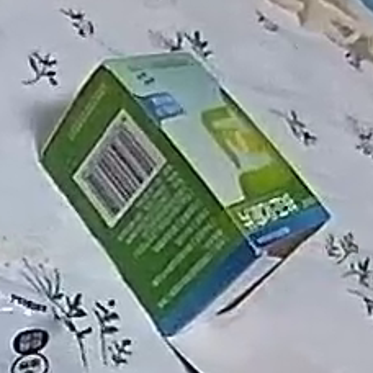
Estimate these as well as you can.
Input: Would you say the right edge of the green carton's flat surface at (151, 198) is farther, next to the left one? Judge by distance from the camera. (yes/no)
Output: No.
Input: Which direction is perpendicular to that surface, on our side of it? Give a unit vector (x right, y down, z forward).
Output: [-0.54, 0.14, -0.83]
